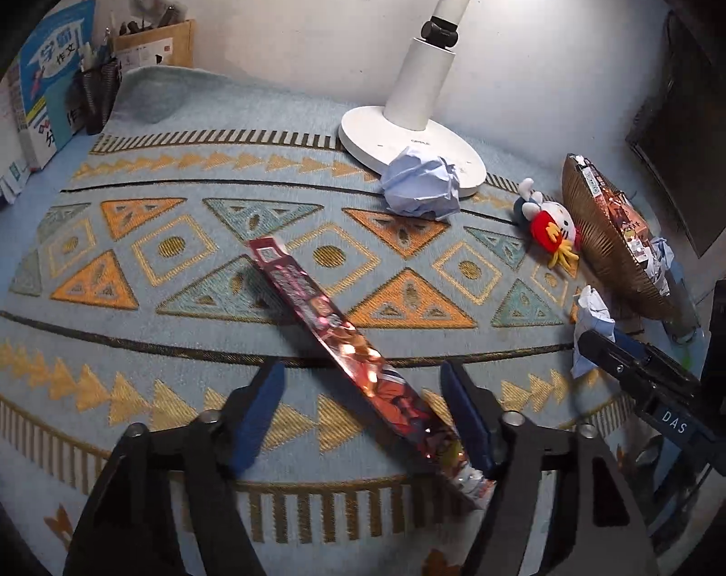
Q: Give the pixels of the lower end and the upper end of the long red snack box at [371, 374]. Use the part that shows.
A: [492, 501] and [258, 234]
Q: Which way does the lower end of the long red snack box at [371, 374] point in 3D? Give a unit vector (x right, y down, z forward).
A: (0.65, 0.69, -0.32)
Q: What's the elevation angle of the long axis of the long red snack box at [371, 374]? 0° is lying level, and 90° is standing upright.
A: 3 degrees
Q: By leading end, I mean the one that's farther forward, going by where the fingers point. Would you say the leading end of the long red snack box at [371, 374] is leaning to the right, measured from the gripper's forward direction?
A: no
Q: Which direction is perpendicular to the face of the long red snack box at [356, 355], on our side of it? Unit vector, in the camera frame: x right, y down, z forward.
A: (0.26, -0.58, -0.78)
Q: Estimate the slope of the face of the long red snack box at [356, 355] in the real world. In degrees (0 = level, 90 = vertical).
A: 4 degrees
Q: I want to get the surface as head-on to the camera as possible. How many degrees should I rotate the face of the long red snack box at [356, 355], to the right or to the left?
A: turn it to the left by 15 degrees
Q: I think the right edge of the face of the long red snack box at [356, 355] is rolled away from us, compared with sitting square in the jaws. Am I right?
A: yes
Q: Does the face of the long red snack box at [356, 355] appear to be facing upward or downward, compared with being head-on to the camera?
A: upward
